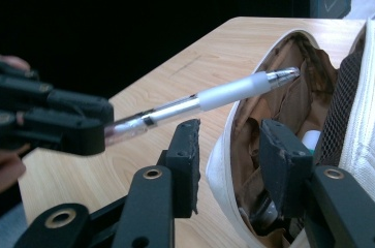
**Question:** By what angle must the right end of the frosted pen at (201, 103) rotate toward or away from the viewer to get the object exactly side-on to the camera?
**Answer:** turn it 15° away from the viewer

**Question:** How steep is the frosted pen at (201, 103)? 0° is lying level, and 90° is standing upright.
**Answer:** 4°

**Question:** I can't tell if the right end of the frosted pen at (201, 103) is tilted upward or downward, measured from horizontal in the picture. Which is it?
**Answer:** up

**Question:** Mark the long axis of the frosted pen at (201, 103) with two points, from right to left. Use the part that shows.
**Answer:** (299, 70) and (102, 135)

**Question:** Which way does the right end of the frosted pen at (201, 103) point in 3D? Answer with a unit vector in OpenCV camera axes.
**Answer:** x=0.91, y=-0.29, z=-0.30

